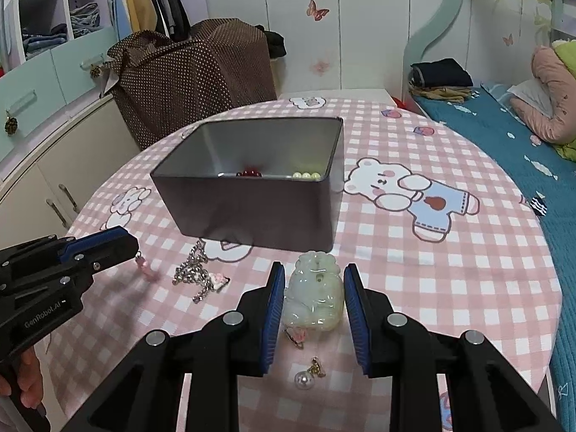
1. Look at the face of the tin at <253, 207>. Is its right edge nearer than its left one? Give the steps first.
Normal (right, down, forward): [-0.26, 0.69, -0.67]
Result: yes
